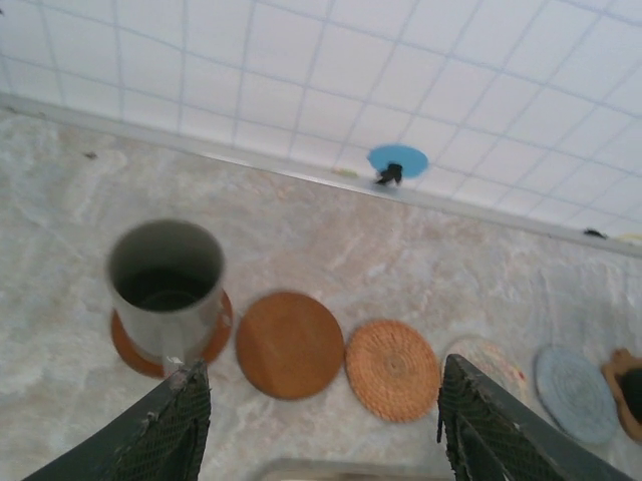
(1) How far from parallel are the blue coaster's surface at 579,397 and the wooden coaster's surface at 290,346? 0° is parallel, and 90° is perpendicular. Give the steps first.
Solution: Normal (right, down, forward): [0.27, -0.55, -0.79]
Other normal: [0.27, -0.56, -0.78]
Result: 0 deg
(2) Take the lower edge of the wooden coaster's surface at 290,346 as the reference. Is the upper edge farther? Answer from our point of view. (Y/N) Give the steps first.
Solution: Normal (right, down, forward): [0.27, -0.56, -0.78]
Result: Y
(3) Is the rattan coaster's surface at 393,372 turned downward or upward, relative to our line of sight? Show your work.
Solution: Normal (right, down, forward): [0.28, -0.56, -0.78]
Result: up
